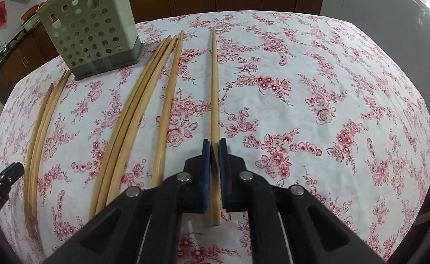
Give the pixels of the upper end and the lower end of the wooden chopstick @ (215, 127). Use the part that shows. (214, 28) and (215, 225)
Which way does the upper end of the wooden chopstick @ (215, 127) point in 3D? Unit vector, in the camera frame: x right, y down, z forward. (-0.01, -0.87, 0.48)
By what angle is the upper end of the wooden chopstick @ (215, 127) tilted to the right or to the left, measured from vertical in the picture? 0 degrees
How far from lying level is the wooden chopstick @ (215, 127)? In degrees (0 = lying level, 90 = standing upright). 0 degrees
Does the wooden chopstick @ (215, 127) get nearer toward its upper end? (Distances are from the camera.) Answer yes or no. No
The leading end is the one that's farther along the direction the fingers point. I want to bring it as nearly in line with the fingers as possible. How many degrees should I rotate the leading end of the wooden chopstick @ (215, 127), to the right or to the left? 0 degrees
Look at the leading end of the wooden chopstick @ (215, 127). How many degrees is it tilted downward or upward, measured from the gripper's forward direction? Upward by 37 degrees
